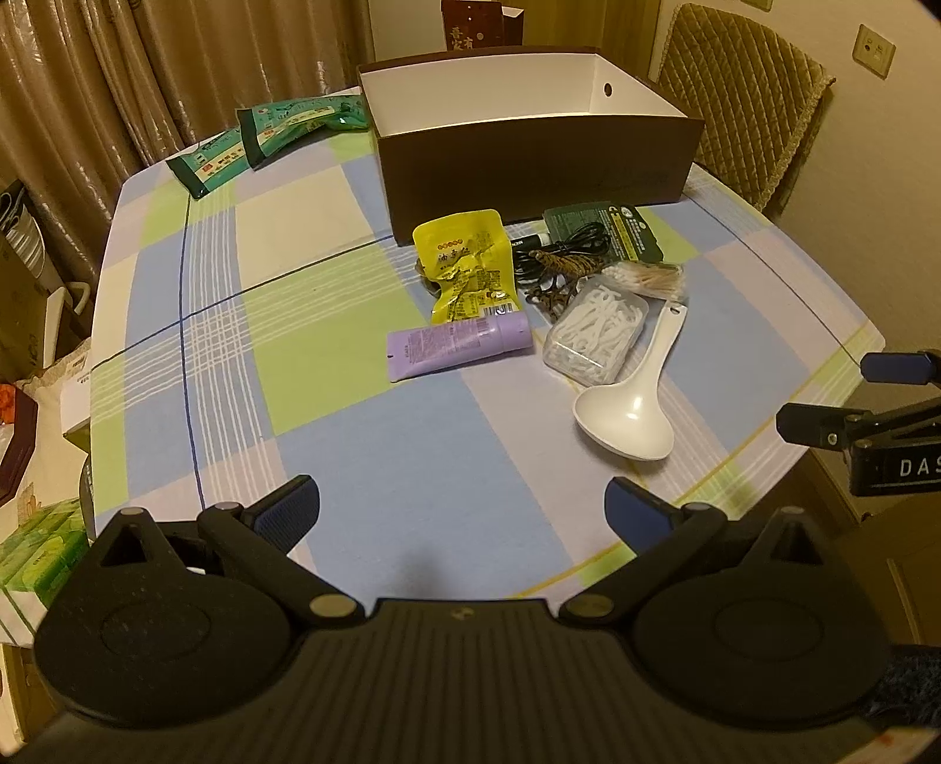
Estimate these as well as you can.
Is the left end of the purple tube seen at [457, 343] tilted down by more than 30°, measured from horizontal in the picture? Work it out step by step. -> Ends: left [385, 361]; right [529, 327]
Result: No
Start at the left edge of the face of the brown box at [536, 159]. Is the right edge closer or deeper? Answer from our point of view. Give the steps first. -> Normal (right, down, forward): [0.26, 0.84, -0.48]
Result: Deeper
